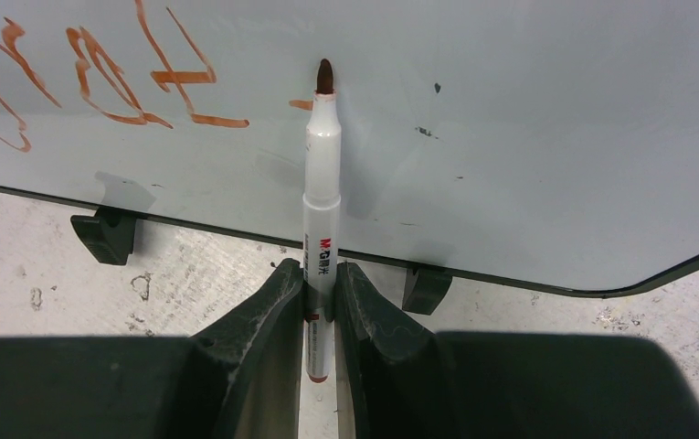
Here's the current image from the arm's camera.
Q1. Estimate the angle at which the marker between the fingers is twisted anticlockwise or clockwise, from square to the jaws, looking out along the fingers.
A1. 1° clockwise

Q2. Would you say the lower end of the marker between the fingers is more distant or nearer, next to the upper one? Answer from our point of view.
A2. More distant

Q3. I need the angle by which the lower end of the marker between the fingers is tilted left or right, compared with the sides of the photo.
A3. 1° left

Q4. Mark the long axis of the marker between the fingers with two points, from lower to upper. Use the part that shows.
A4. (318, 381) and (325, 59)

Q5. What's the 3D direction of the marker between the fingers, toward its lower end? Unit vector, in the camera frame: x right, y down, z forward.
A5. (-0.06, 0.79, 0.61)

